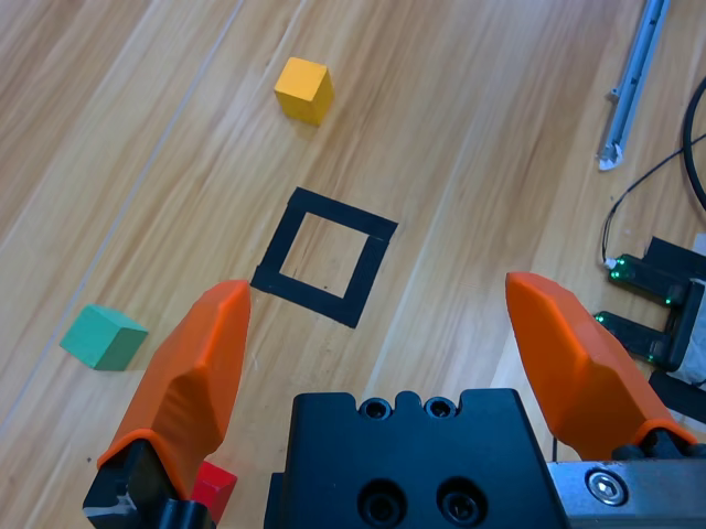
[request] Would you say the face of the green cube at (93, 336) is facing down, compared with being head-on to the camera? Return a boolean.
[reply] False
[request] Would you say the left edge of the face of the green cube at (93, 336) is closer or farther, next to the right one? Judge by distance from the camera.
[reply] Farther
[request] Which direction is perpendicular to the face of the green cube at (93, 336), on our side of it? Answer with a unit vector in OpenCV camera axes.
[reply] (-0.11, -0.25, -0.96)
